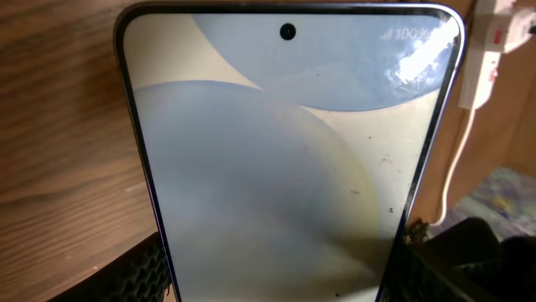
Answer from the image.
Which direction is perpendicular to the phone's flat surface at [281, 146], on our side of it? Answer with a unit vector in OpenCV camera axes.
(0.00, 0.45, -0.89)
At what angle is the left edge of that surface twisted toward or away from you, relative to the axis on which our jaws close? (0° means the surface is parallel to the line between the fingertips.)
0 degrees
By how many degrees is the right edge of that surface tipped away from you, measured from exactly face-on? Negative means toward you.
3
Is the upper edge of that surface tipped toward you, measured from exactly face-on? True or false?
true
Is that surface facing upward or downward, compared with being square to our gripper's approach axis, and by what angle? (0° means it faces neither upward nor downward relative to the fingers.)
1 degree down
